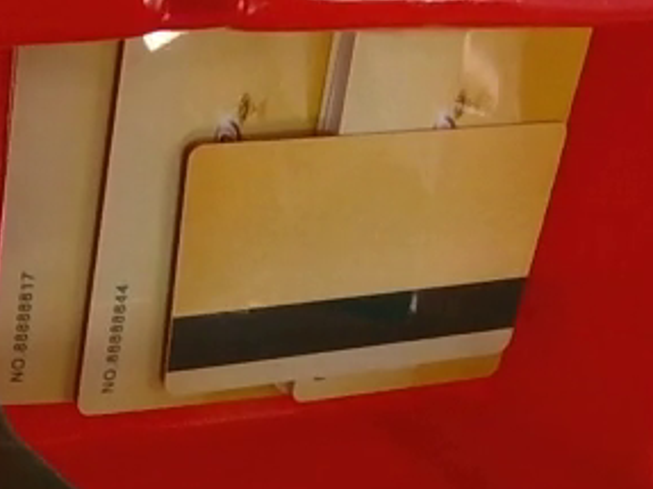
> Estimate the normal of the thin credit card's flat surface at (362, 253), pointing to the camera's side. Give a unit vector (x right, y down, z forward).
[0.51, 0.36, -0.78]
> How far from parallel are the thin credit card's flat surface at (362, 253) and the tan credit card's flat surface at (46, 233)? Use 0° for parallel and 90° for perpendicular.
1 degree
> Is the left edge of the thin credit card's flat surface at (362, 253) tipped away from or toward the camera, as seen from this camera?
Toward
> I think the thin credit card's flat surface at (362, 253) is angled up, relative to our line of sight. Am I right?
No
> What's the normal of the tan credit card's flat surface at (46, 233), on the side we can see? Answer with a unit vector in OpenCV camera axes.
[0.52, 0.38, -0.77]
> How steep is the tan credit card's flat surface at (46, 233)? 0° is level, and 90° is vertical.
3 degrees
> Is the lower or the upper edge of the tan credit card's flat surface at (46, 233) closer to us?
Upper
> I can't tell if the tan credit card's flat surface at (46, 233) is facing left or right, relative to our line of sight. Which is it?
Right
